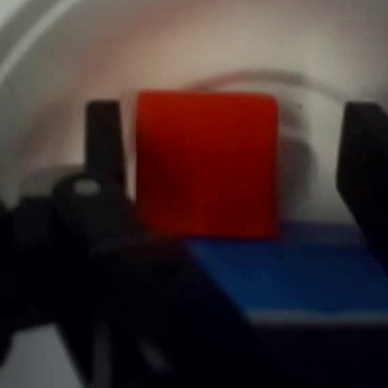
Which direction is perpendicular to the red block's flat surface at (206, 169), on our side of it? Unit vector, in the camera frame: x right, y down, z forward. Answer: [0.07, 0.02, -1.00]
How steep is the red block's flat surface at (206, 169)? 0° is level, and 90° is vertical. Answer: 8°
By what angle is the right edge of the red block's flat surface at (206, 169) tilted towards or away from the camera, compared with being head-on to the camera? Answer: 5° away from the camera
